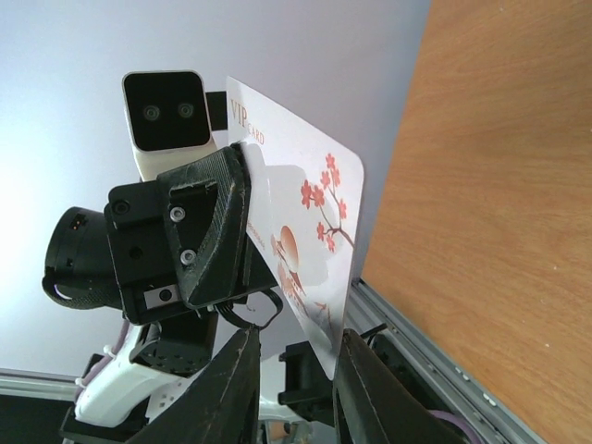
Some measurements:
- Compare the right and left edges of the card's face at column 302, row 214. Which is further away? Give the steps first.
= Normal (right, down, forward): [-0.90, 0.19, -0.39]
Result: the left edge
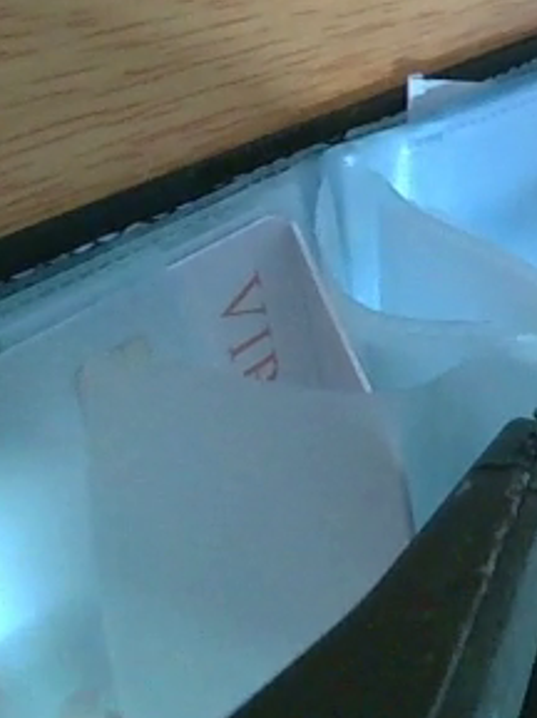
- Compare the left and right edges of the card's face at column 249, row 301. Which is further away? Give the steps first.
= Normal (right, down, forward): [0.61, 0.19, -0.77]
Result: the right edge
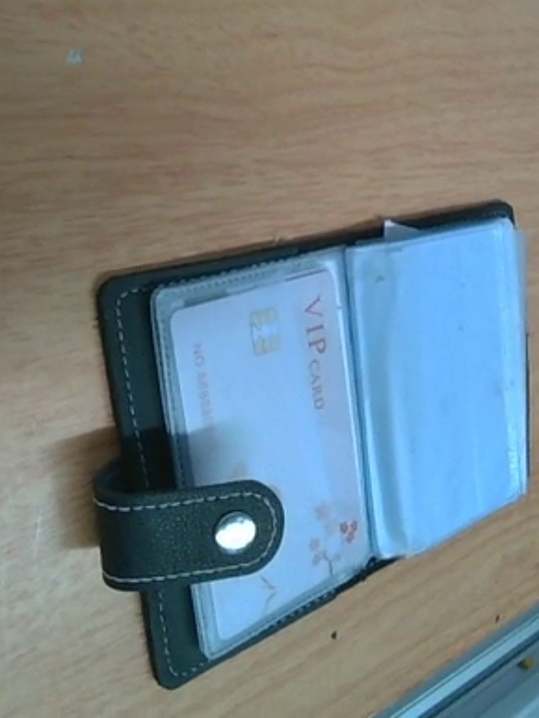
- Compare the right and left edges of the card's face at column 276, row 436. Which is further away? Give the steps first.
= Normal (right, down, forward): [0.61, 0.13, -0.78]
Result: the right edge
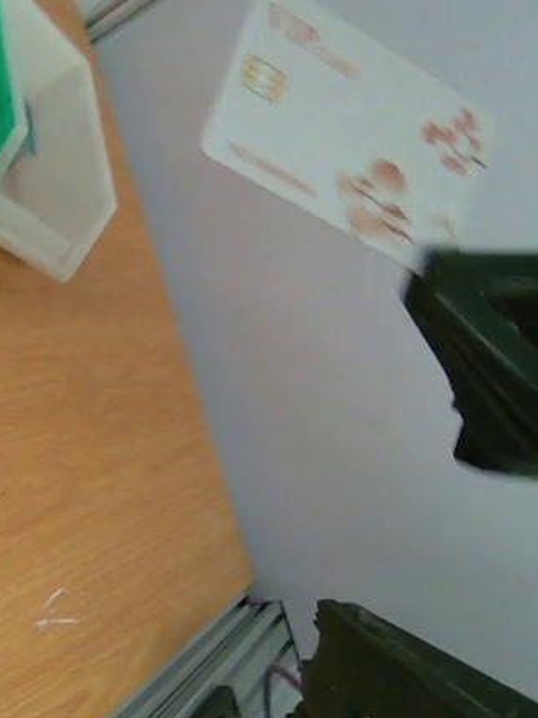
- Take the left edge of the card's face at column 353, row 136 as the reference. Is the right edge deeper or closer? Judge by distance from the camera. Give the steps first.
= Normal (right, down, forward): [0.62, 0.00, -0.79]
Result: deeper
